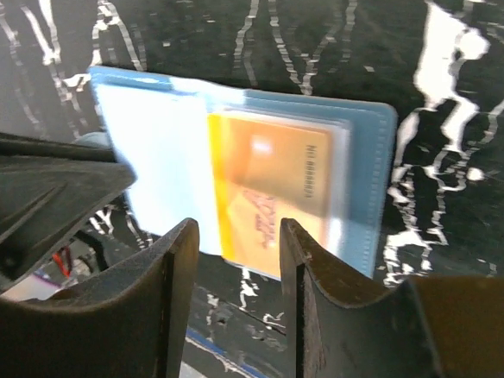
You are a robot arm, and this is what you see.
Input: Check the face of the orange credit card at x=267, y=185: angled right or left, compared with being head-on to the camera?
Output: left
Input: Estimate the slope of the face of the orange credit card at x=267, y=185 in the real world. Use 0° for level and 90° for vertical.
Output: 3 degrees
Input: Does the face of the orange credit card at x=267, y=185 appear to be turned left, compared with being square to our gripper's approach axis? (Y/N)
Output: Y
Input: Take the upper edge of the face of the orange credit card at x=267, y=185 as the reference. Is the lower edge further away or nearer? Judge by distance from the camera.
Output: further away
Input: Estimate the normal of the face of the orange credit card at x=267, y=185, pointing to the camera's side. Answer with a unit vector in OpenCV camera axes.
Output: [-0.47, 0.50, -0.73]
